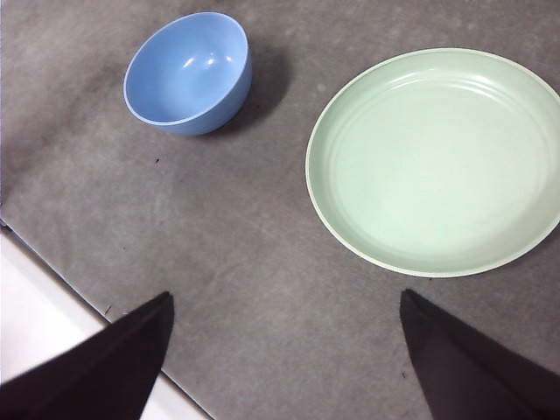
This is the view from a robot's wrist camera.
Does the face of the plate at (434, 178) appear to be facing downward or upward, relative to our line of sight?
Upward
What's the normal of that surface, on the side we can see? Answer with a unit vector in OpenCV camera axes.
x=-0.33, y=-0.34, z=-0.88
